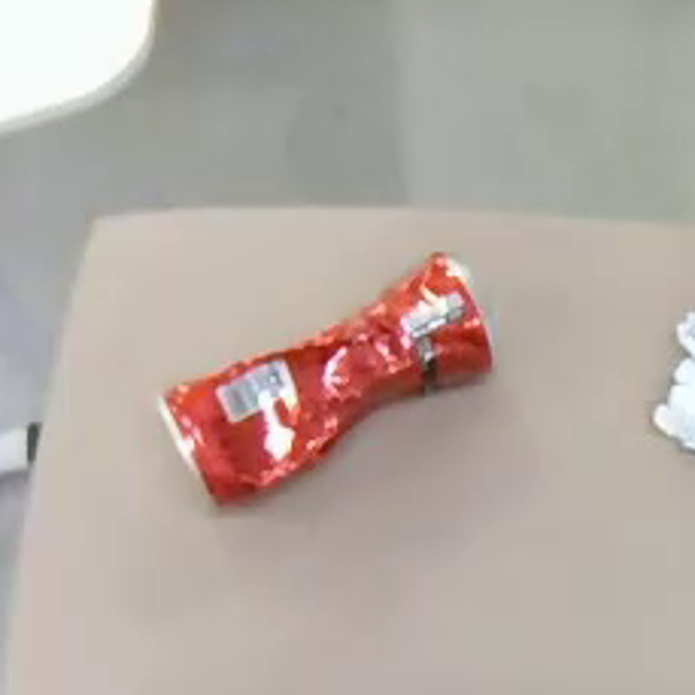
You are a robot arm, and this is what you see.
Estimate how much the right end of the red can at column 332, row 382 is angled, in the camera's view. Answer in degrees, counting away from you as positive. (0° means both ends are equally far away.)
2
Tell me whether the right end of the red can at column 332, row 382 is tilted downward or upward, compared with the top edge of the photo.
Up.
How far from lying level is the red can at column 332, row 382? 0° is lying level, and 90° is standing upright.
3 deg.
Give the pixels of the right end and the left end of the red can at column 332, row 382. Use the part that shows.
column 480, row 305 and column 186, row 464
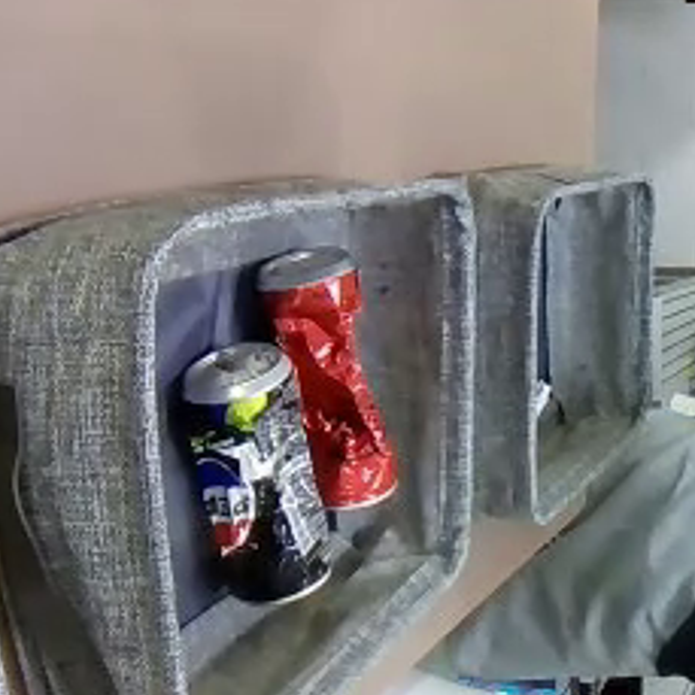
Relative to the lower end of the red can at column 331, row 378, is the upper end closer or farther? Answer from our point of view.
Closer.
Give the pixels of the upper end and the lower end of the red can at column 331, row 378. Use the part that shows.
column 298, row 251 and column 368, row 505
